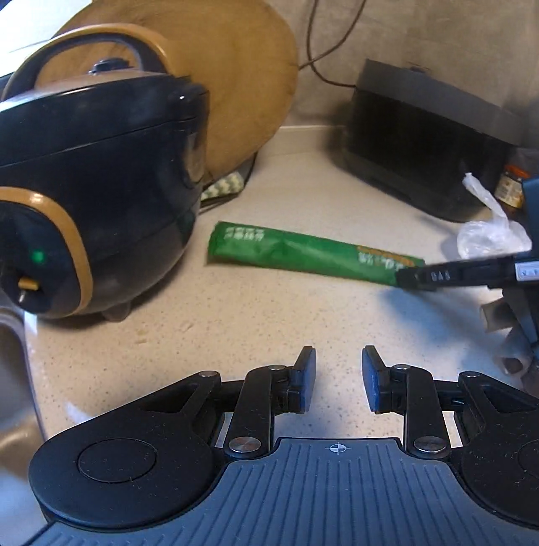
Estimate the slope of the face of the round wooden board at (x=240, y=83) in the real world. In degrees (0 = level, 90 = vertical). 71 deg
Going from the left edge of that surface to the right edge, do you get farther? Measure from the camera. Yes
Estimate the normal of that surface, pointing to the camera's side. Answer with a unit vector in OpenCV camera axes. (0.42, 0.31, -0.85)
